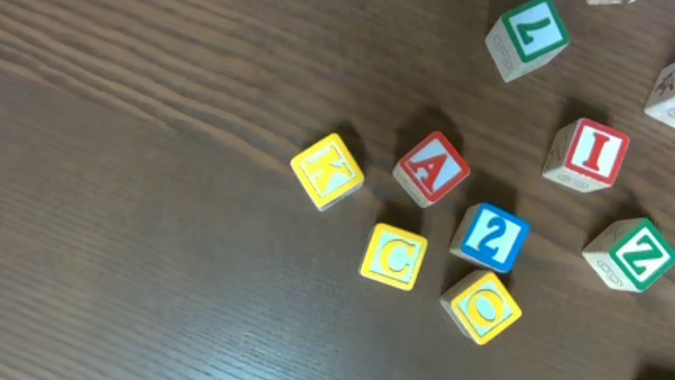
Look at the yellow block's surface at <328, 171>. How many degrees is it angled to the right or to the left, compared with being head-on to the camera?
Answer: 0 degrees
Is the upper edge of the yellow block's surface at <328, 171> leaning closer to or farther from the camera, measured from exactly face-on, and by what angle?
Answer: Farther by 9 degrees
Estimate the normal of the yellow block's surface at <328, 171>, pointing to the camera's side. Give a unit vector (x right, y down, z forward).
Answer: (0.01, -0.12, -0.99)
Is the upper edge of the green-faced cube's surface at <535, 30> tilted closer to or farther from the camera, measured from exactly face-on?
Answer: Farther
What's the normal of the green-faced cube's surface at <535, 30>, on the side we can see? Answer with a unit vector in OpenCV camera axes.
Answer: (-0.03, -0.14, -0.99)
